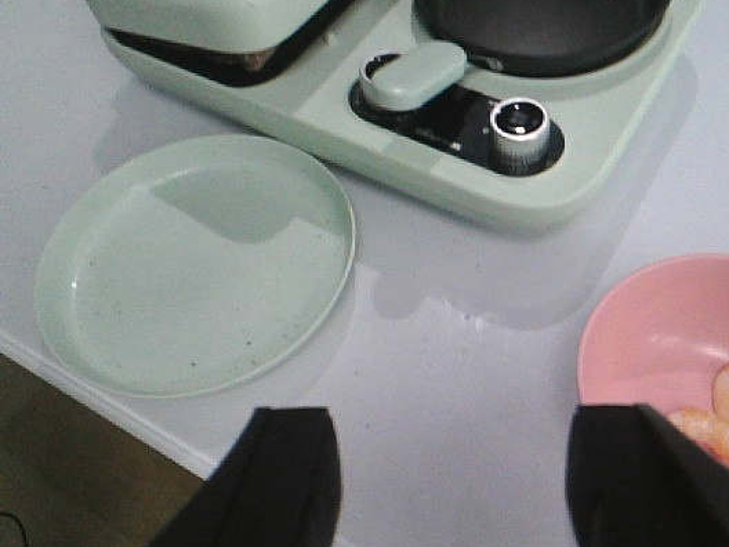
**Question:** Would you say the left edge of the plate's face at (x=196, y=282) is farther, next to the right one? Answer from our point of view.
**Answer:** yes

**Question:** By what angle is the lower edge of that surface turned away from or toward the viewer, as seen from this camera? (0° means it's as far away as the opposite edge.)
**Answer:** toward by 34°

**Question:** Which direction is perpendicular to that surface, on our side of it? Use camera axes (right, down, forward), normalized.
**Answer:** (-0.16, -0.53, -0.83)

